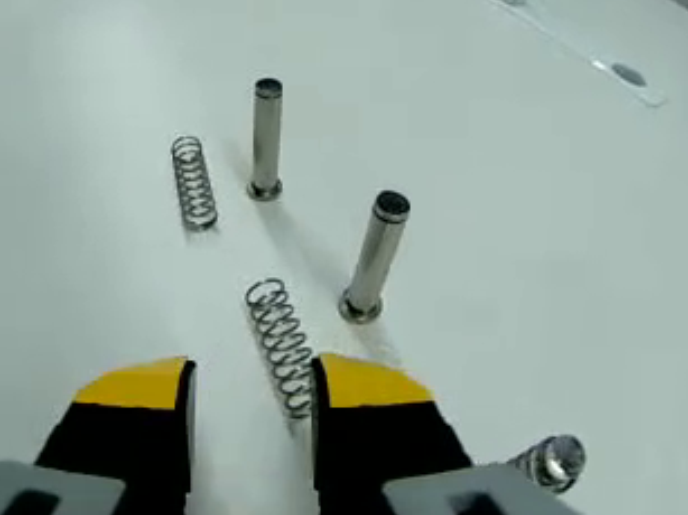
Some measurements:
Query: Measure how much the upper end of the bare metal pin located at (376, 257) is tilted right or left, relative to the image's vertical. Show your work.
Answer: Ends: upper (395, 192); lower (354, 322)
Result: right by 17 degrees
